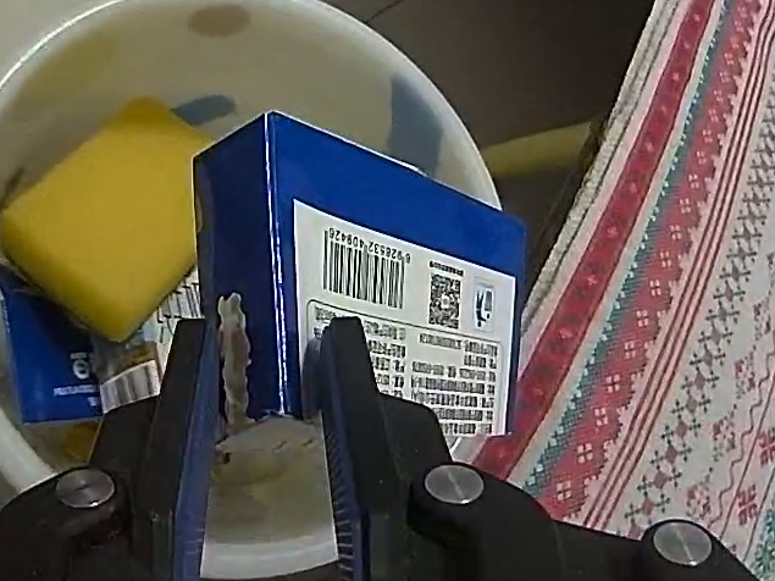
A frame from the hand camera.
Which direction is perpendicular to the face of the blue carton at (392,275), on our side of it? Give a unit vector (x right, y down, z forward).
(0.76, -0.11, -0.64)
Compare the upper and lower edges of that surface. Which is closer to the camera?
Lower.
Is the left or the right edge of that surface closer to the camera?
Left.
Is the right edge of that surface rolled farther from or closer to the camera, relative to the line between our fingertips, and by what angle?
40 degrees farther.
